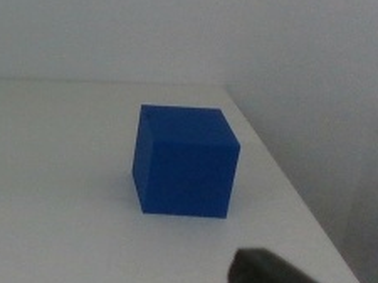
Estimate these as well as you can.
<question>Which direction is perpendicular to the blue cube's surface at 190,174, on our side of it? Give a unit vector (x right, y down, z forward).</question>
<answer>[0.20, 0.47, -0.86]</answer>
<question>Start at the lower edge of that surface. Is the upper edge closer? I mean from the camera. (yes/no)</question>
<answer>yes</answer>
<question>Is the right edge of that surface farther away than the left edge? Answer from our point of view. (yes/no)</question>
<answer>yes</answer>
